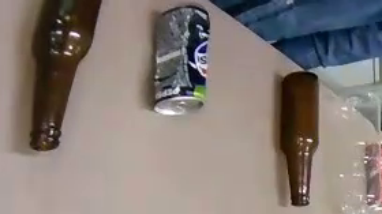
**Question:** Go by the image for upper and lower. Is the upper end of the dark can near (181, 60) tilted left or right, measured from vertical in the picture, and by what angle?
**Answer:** 2° right

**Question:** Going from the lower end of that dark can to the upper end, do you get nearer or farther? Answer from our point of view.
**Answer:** farther

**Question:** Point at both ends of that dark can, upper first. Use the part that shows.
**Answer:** (184, 6) and (181, 114)

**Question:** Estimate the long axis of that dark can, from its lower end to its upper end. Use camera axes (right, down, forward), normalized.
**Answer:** [-0.05, -0.93, 0.37]

